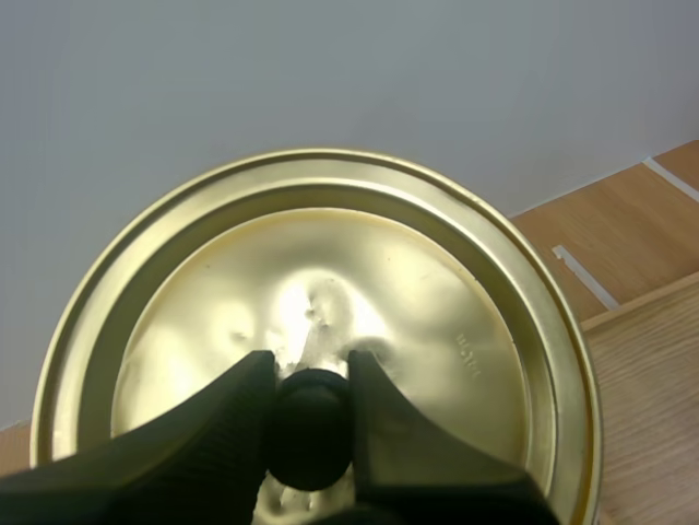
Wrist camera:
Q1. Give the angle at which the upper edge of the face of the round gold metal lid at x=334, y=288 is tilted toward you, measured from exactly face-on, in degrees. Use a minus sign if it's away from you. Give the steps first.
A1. Normal (right, down, forward): x=-0.04, y=-0.16, z=-0.99
Result: -6

